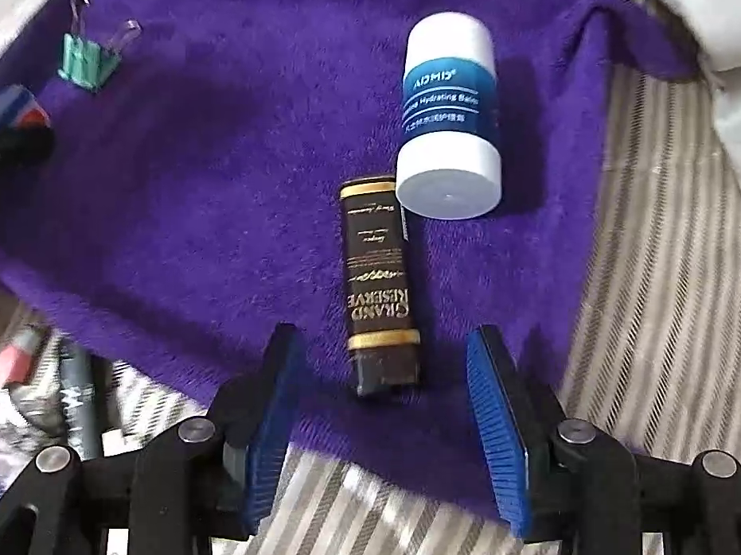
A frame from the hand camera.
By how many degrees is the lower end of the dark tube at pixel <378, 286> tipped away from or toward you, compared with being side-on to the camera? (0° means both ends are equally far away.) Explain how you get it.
Ends: lower <385, 396>; upper <370, 177>
Axis, upper to lower (right, down, forward): (0.06, 0.93, -0.36)
Result: Toward by 21 degrees

